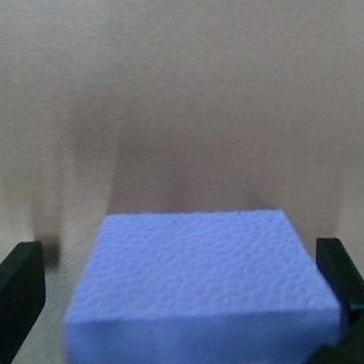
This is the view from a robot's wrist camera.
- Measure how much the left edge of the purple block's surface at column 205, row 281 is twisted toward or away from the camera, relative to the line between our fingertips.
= 0 degrees
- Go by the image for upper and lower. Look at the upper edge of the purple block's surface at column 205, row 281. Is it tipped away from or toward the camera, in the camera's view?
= away
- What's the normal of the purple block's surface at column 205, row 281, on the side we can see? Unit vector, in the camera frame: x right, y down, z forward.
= x=-0.02, y=-0.95, z=-0.30
